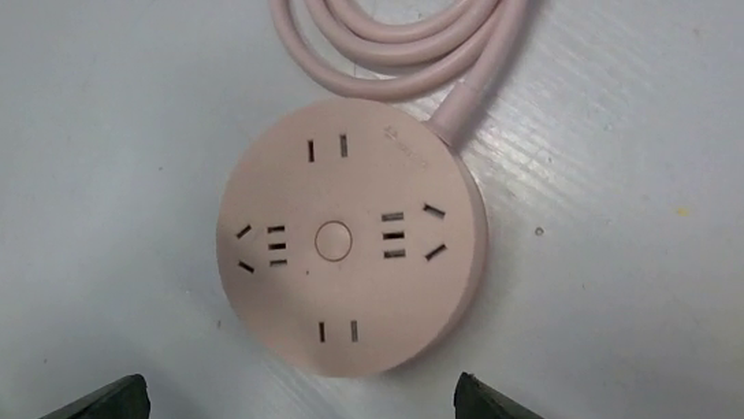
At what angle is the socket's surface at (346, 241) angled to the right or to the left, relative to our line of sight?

21° left.

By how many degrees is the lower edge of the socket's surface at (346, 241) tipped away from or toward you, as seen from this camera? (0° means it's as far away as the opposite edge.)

3° toward.

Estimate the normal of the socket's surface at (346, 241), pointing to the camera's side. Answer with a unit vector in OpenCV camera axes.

x=-0.31, y=-0.10, z=-0.95

